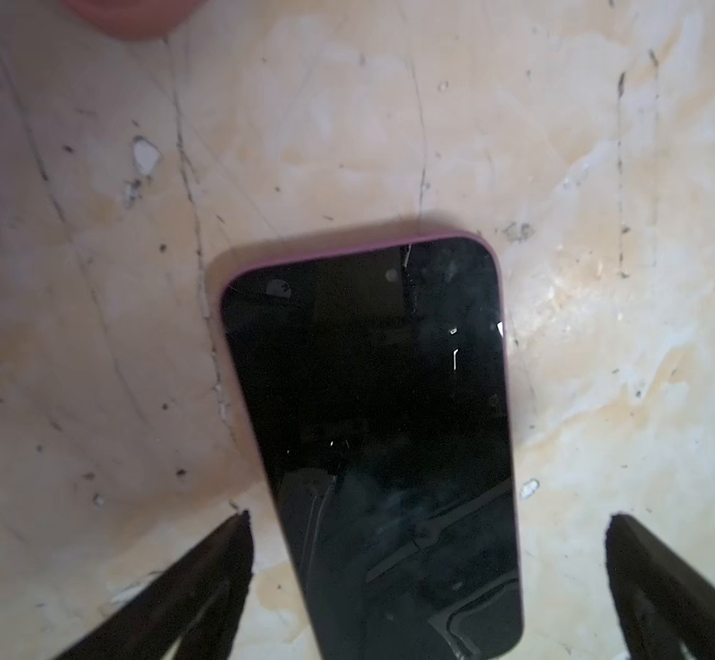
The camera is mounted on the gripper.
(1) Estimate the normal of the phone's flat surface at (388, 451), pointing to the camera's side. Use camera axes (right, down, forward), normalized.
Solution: [0.00, 0.30, -0.95]
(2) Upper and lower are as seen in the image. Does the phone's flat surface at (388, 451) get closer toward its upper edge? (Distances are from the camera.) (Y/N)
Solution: Y
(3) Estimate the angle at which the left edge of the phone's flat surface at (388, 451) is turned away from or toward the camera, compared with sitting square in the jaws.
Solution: toward by 10°
